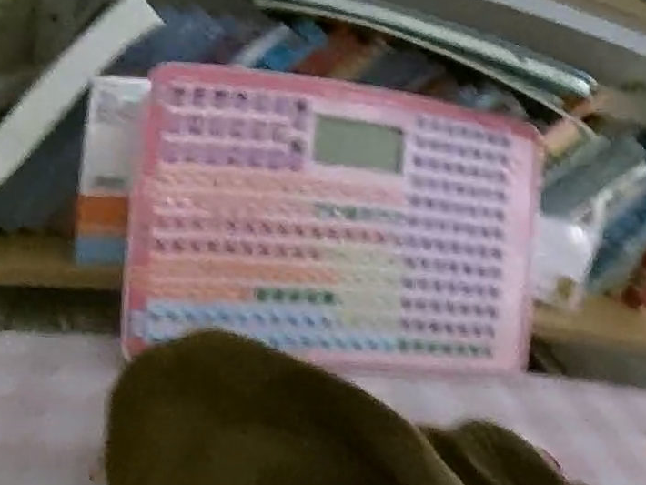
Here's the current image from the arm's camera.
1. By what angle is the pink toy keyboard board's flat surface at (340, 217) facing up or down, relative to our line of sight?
8 degrees up
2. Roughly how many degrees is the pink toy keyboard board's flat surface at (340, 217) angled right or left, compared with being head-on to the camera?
18 degrees right
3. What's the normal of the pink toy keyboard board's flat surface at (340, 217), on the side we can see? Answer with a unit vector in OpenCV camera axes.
x=0.28, y=-0.10, z=-0.96
